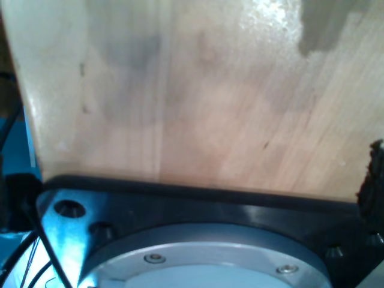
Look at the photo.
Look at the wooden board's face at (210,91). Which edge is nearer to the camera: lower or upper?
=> Upper.
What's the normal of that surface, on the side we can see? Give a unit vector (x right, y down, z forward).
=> [-0.02, 0.69, -0.72]
